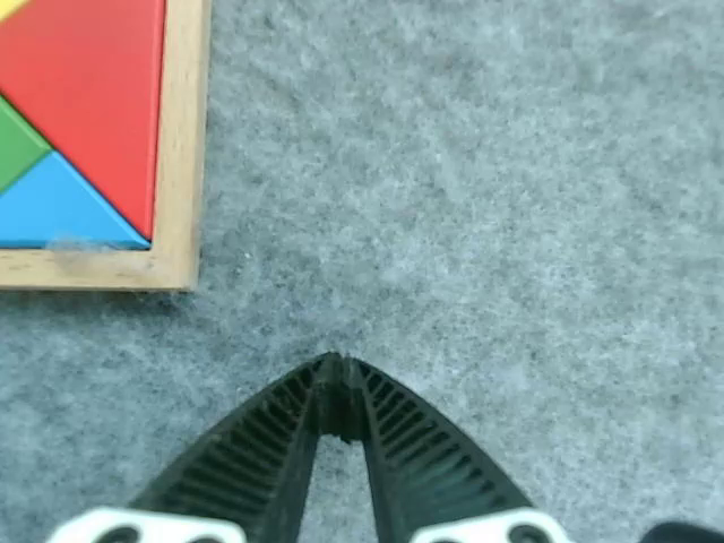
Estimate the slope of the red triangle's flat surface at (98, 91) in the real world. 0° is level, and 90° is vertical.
1°

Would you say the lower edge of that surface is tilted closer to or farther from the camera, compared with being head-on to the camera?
closer

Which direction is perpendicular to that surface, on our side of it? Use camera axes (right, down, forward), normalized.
(0.09, -0.13, -0.99)

